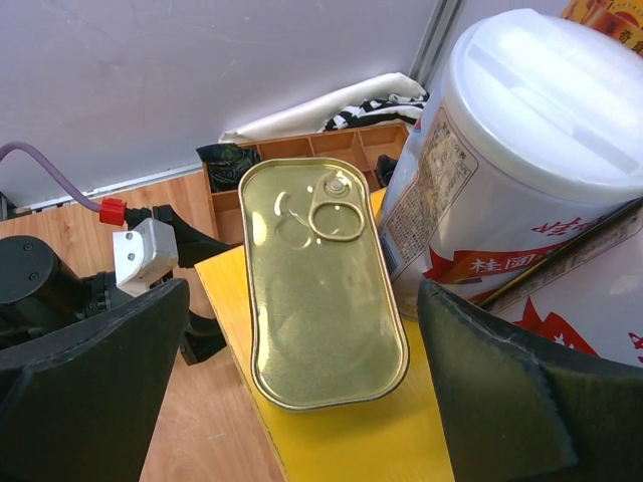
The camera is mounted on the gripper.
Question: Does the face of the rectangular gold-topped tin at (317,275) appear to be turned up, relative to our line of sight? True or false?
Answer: true

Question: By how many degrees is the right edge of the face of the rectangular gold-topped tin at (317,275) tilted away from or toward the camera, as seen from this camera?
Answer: away by 6 deg

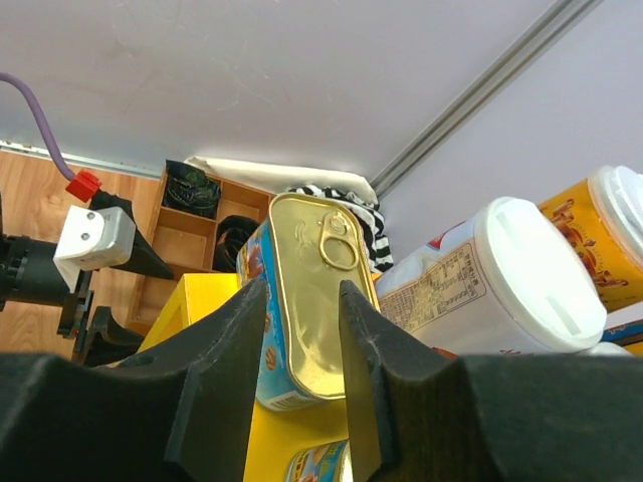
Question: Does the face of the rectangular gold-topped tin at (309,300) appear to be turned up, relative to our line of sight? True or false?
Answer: true

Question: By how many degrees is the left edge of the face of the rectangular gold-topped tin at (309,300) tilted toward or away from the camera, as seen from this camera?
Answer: toward by 30 deg

